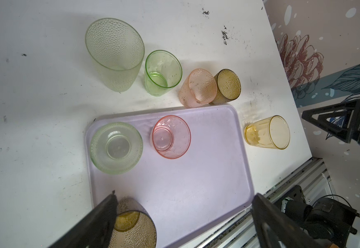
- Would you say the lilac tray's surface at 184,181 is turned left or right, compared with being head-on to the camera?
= Right
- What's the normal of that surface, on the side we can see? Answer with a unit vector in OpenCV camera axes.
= [0.38, -0.15, -0.91]
